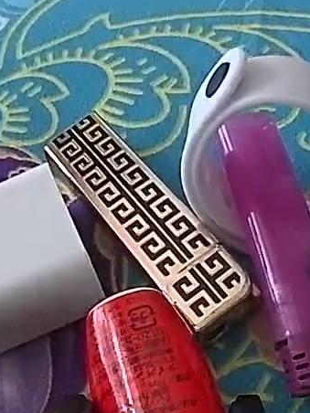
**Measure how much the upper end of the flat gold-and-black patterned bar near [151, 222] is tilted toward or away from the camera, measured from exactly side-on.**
32° away

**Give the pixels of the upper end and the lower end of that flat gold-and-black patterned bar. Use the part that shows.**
[67, 126] and [234, 318]

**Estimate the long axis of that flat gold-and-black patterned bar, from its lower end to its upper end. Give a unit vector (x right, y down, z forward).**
[-0.57, -0.64, 0.52]

